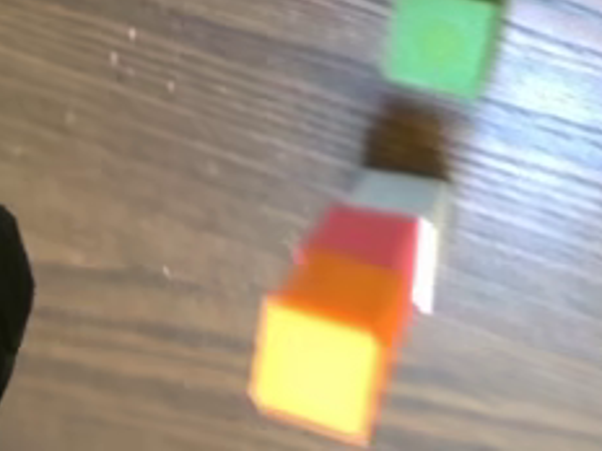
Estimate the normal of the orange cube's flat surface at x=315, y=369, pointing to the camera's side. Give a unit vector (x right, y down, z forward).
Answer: [-0.36, 0.43, -0.83]
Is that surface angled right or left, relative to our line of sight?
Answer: left
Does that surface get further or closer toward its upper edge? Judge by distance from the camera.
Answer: closer
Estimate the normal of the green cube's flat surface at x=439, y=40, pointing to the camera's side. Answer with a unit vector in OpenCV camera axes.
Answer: [-0.36, 0.42, -0.83]
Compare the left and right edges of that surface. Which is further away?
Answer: left
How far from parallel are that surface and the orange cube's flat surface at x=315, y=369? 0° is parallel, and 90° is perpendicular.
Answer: 0°
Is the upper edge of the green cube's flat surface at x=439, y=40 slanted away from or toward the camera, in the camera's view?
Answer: toward
